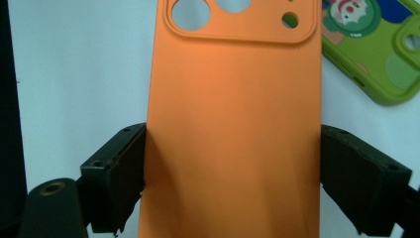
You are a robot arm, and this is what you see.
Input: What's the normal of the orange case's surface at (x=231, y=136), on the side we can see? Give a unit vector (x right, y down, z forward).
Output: [0.01, -0.10, -0.99]
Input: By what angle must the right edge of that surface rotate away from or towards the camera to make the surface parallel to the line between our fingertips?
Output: 0 degrees
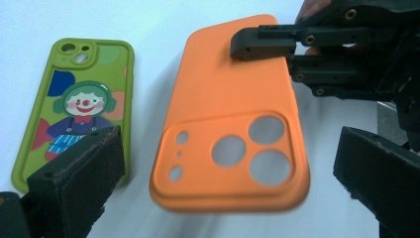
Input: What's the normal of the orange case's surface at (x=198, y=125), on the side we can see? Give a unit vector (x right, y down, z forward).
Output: [-0.29, -0.60, -0.75]
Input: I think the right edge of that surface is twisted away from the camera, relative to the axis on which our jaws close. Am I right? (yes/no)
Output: no
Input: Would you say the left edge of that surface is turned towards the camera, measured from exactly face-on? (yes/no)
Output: no
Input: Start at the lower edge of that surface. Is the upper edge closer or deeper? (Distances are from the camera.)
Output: deeper
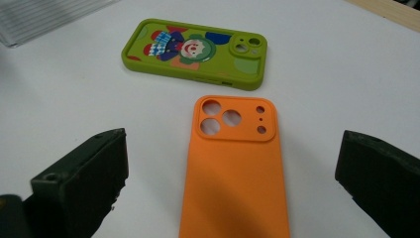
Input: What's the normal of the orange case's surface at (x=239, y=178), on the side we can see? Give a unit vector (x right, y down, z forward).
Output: [-0.01, -0.50, -0.87]
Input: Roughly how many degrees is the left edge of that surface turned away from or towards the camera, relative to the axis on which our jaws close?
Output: away by 1 degree
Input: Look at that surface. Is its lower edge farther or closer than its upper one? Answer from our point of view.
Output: closer
